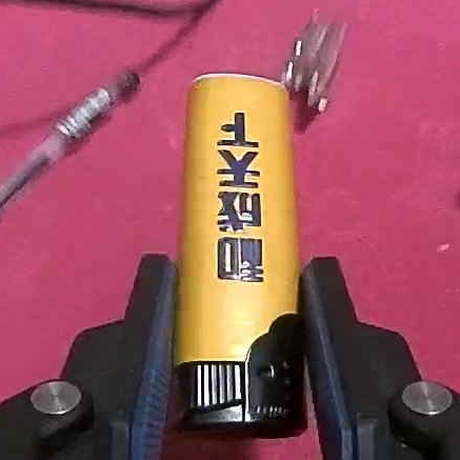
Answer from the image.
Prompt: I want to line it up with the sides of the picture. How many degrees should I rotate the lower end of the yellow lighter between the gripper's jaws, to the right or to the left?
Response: Turn it 1 deg to the left.

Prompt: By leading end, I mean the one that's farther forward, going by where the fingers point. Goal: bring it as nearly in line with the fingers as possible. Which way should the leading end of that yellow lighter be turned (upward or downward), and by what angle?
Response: Turn it 37 deg downward.

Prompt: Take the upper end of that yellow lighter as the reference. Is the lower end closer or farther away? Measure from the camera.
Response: Closer.

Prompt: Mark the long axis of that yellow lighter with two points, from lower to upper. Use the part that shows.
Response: (243,436) and (237,74)

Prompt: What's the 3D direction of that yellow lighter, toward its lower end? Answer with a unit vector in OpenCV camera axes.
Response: x=0.01, y=0.88, z=-0.47

